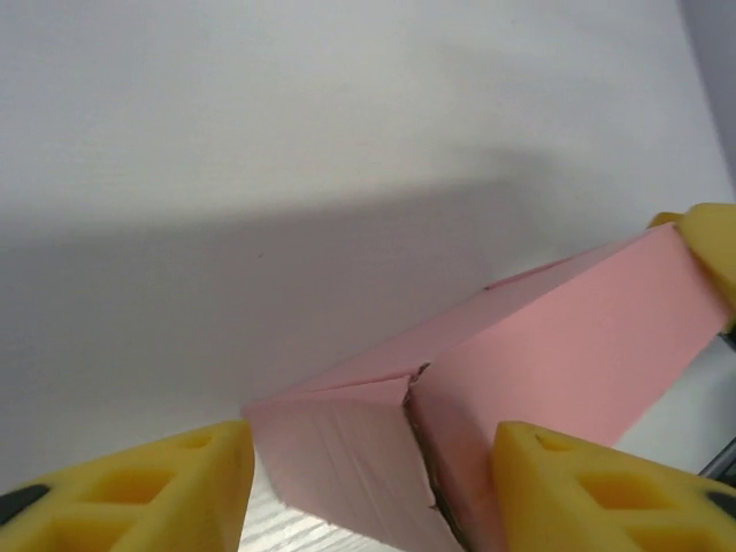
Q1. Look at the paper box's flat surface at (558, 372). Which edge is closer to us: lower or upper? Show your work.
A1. Normal (right, down, forward): [0.54, -0.32, -0.78]
Result: lower

